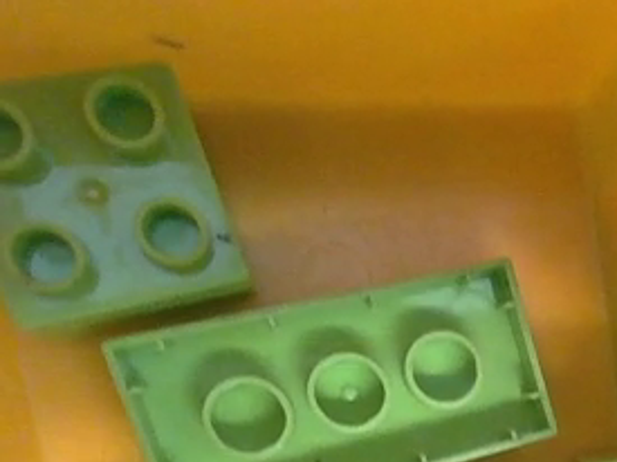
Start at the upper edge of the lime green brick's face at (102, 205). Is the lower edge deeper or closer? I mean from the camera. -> Closer.
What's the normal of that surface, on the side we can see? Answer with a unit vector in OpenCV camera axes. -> (-0.04, -0.17, -0.98)
